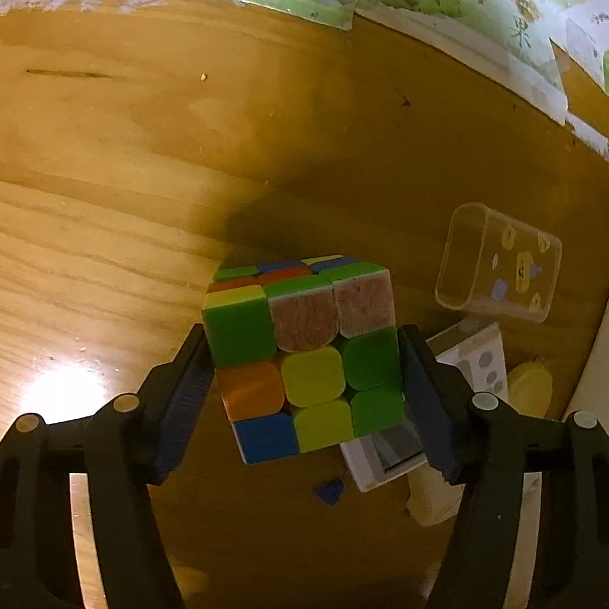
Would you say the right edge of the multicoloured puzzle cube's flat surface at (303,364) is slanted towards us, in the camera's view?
Nope.
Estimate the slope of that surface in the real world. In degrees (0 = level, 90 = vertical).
2°.
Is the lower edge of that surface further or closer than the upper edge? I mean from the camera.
Further.
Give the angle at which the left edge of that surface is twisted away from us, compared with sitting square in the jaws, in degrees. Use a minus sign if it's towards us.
-8
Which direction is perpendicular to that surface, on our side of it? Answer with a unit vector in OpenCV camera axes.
(0.16, 0.23, -0.96)
